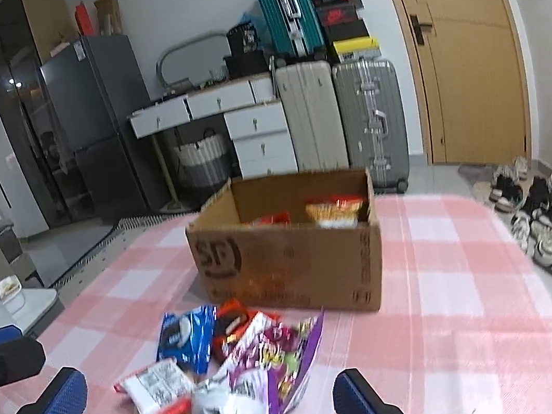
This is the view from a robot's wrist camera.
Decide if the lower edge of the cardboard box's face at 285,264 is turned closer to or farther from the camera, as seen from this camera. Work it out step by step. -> Normal (right, down, forward): x=-0.24, y=0.43, z=-0.87
Result: Farther from the camera
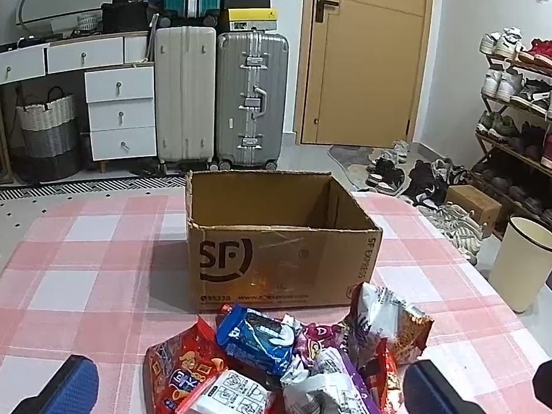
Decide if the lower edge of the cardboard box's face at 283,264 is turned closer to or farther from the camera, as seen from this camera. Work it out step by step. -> Normal (right, down, forward): x=0.17, y=0.48, z=-0.86
Result: Farther from the camera
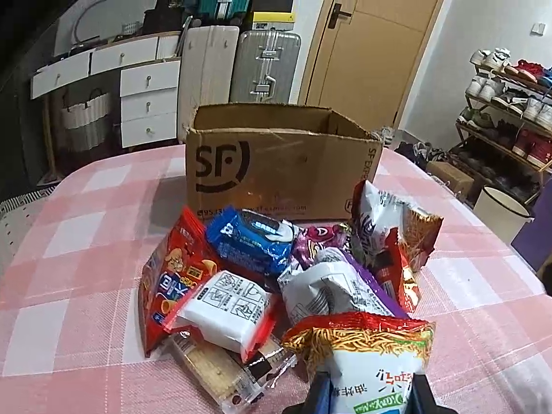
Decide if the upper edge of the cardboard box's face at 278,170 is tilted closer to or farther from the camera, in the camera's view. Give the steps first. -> Normal (right, down, forward): x=0.17, y=0.53, z=-0.83
Result: Closer to the camera
